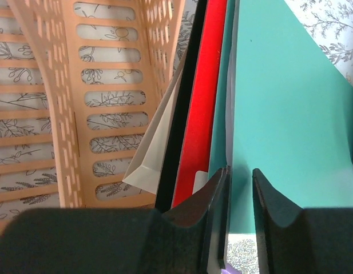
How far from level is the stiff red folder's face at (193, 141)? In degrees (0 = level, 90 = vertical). 3 degrees
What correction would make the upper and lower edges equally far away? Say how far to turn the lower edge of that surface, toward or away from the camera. Turn it away from the camera by 7 degrees
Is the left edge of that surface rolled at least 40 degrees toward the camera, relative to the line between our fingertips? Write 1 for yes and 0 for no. 0
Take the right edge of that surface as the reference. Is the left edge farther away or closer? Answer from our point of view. Closer
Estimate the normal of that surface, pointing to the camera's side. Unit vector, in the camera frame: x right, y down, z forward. (0.23, -0.13, -0.97)
